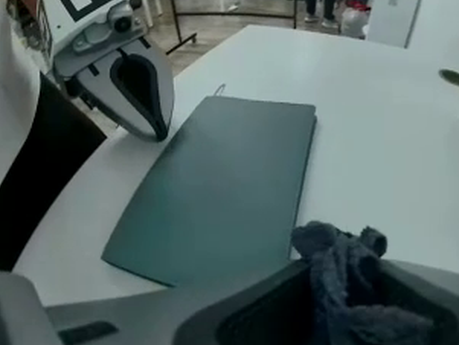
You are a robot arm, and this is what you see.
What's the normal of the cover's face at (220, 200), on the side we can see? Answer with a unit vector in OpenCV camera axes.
(-0.23, -0.62, -0.75)
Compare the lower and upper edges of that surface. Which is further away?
Upper.
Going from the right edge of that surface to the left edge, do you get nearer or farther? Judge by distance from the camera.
Farther.
